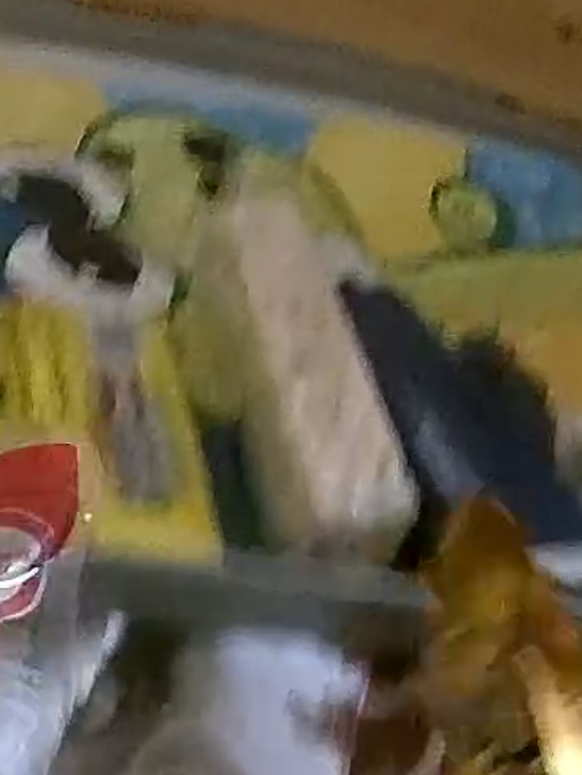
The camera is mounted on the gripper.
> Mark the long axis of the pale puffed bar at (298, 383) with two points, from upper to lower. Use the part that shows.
(238, 197) and (350, 571)
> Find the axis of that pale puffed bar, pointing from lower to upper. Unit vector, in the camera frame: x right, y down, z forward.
x=-0.20, y=-0.71, z=0.67
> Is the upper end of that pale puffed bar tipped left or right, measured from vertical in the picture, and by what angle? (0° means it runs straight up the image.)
17 deg left
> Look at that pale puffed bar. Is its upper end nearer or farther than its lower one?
Farther
